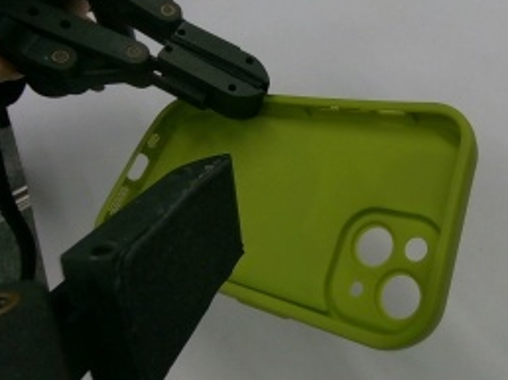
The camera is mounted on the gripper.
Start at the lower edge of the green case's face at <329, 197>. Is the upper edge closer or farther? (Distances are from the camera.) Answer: Farther.
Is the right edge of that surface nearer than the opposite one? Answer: Yes.
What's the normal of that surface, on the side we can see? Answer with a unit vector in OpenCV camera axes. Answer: (-0.62, -0.36, -0.70)
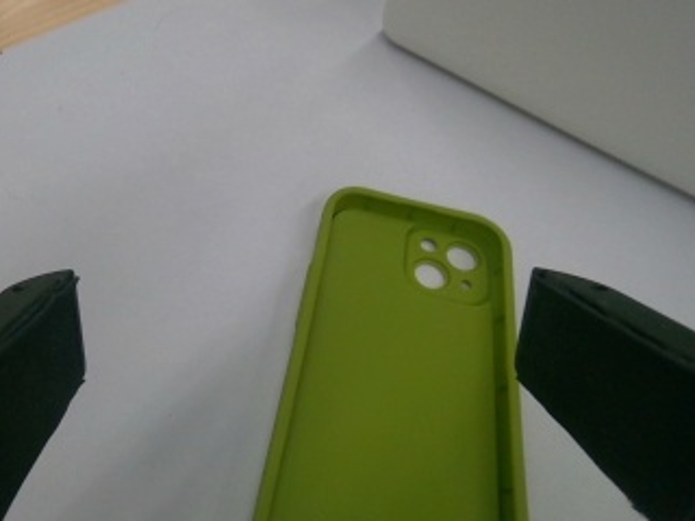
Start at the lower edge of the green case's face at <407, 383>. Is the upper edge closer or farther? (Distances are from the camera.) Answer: Farther.
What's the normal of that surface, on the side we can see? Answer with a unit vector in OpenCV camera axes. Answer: (0.23, -0.56, -0.80)
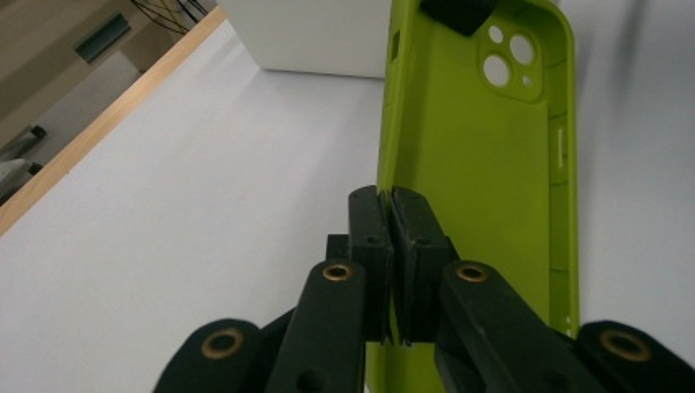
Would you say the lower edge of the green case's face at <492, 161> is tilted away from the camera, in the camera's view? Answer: No.
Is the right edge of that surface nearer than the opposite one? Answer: No.
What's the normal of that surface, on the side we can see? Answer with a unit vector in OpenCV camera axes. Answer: (0.23, -0.11, -0.97)
